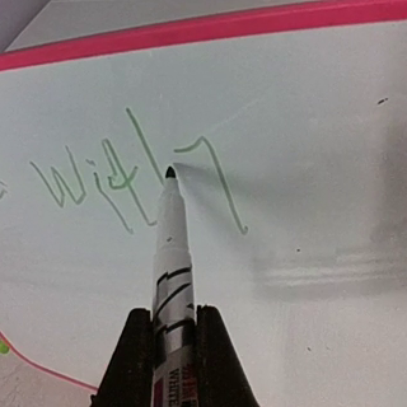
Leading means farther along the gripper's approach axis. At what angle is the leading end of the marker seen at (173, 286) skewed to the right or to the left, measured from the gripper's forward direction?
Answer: Left by 1 degree
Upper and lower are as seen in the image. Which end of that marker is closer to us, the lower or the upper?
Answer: Lower
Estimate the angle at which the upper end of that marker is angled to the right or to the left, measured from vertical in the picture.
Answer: Left by 1 degree
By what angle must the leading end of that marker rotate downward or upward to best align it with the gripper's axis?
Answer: Turn it up by 1 degree
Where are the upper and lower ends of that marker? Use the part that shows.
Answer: (172, 167) and (174, 406)
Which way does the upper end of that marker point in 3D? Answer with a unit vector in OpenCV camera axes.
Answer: (-0.07, -0.62, 0.78)
